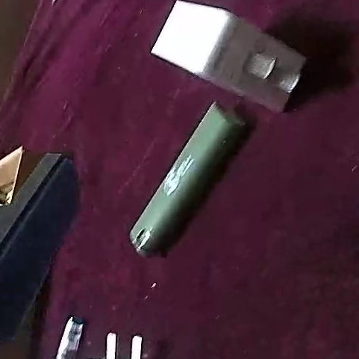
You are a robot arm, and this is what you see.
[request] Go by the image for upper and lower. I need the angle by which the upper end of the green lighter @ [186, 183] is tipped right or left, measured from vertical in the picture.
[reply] 33° right.
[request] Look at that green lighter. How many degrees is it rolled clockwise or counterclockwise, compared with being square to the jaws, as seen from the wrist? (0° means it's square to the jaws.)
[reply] 32° clockwise.
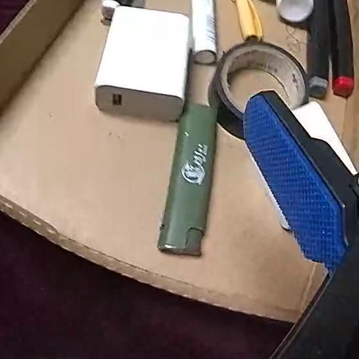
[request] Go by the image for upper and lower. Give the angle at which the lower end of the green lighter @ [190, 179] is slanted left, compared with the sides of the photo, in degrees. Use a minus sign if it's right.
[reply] 8
